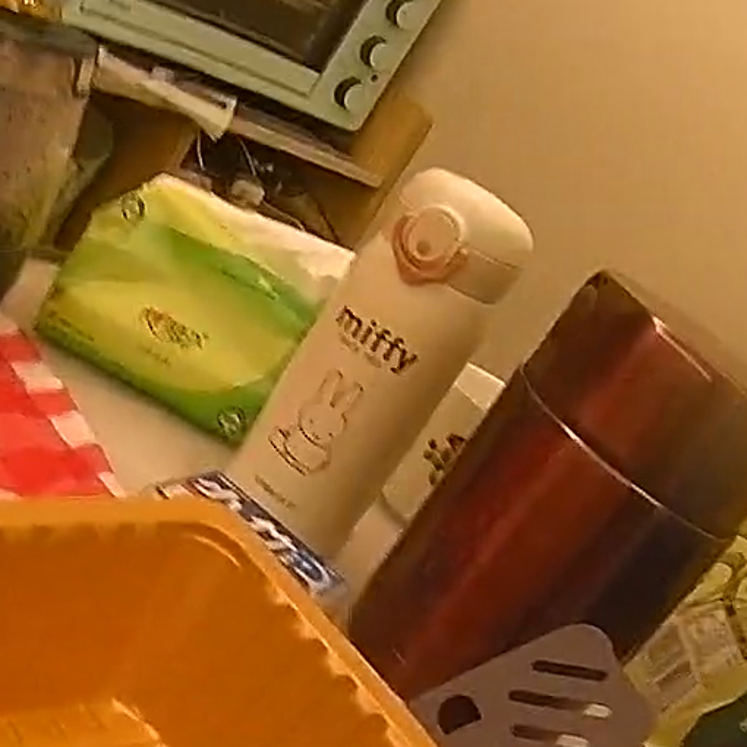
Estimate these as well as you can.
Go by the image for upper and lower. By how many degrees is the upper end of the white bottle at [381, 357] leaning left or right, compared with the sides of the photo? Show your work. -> Ends: upper [486, 191]; lower [276, 526]
Result: Right by 32 deg
